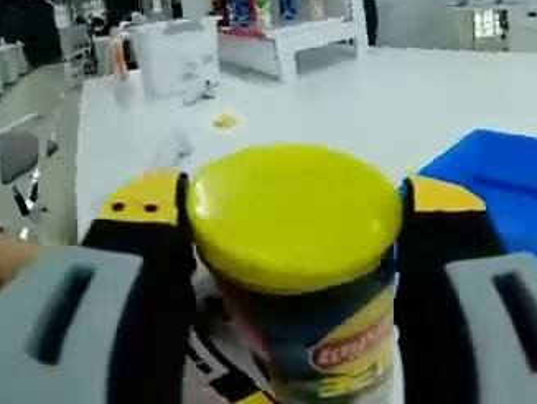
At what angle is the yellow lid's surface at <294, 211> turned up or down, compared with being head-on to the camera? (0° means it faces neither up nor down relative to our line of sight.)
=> 42 degrees up
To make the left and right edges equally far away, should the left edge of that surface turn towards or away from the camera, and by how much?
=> turn it 5 degrees away from the camera
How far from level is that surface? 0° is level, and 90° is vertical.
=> 17 degrees
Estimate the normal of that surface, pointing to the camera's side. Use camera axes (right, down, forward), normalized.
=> [0.03, -0.69, -0.72]
